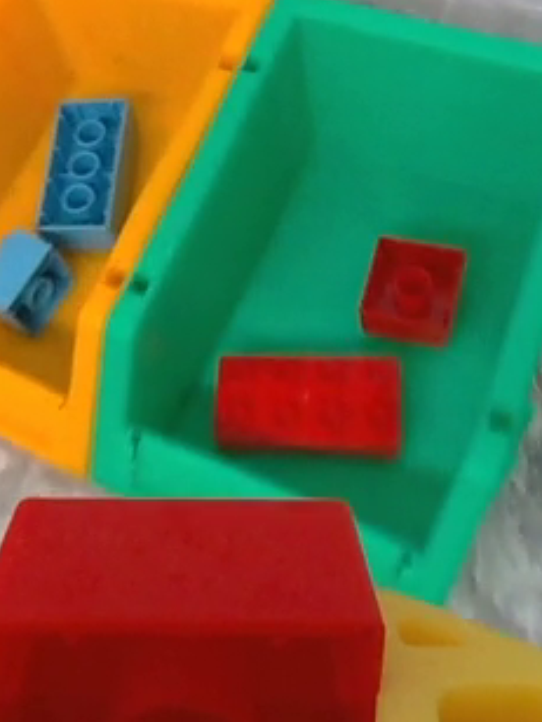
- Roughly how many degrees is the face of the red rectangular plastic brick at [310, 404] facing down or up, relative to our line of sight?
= 15° up
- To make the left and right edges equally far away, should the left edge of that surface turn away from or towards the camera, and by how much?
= turn it 4° towards the camera
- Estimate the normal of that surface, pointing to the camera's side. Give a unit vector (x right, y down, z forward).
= x=-0.11, y=-0.31, z=-0.95
